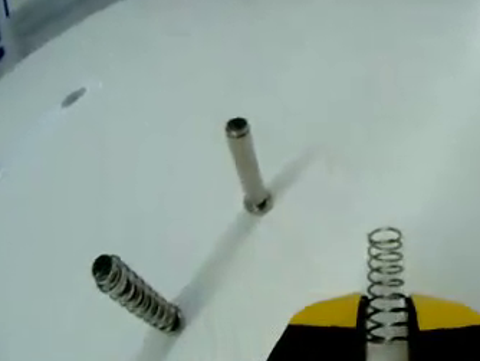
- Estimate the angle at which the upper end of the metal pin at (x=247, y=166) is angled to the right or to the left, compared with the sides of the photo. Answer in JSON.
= {"direction": "left", "degrees": 17}
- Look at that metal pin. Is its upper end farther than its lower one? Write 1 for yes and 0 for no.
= 0
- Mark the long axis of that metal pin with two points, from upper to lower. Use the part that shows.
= (x=233, y=119) and (x=262, y=213)
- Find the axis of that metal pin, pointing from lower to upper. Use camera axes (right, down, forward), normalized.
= x=-0.24, y=-0.64, z=-0.73
